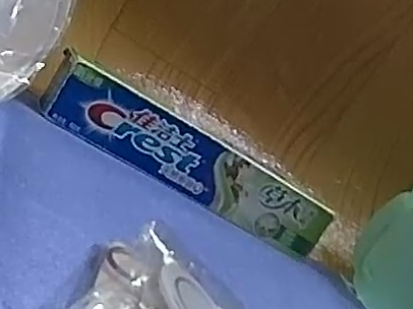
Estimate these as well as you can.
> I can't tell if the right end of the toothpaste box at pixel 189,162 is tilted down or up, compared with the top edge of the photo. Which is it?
down
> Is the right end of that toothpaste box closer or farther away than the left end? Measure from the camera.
farther away
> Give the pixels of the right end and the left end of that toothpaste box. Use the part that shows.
330,245 and 46,81
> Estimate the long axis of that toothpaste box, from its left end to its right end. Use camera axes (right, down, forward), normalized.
[0.79, 0.46, 0.40]
